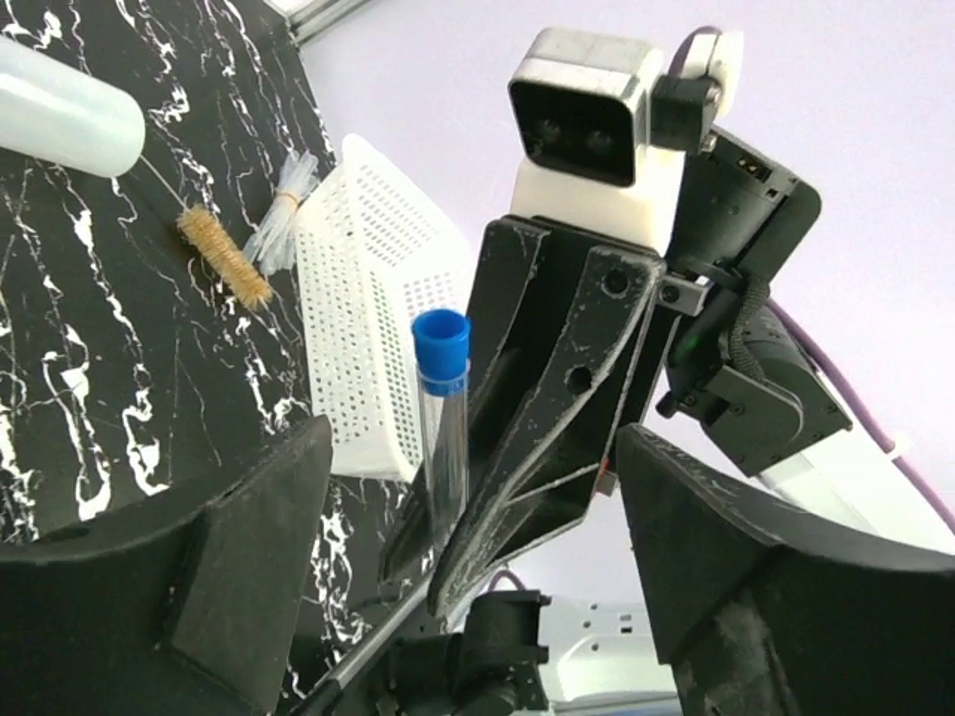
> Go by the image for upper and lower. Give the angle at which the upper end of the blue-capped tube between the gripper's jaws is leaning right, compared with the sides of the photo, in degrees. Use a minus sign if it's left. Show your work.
Ends: upper (442, 309); lower (448, 549)
Result: -1
